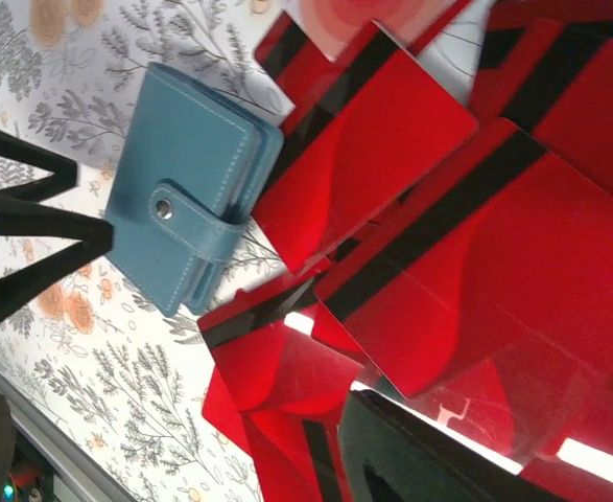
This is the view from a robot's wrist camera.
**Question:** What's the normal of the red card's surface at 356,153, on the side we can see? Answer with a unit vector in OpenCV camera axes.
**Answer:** x=-0.50, y=0.12, z=-0.86

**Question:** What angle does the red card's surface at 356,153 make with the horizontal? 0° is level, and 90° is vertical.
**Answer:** 3°

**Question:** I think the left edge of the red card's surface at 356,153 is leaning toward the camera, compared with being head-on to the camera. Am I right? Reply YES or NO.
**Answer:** NO

